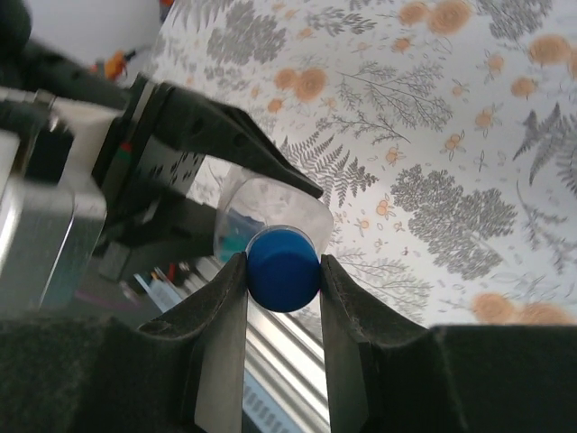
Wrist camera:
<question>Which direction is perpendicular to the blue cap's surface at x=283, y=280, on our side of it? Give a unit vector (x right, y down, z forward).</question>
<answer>(0.09, 0.17, -0.98)</answer>
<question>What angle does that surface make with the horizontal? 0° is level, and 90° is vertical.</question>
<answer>40 degrees</answer>
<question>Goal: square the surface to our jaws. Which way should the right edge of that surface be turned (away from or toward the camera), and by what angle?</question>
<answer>turn it 5 degrees toward the camera</answer>
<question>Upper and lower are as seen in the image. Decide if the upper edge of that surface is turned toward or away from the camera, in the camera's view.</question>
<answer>toward</answer>
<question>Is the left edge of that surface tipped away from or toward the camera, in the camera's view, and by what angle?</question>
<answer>4 degrees toward</answer>
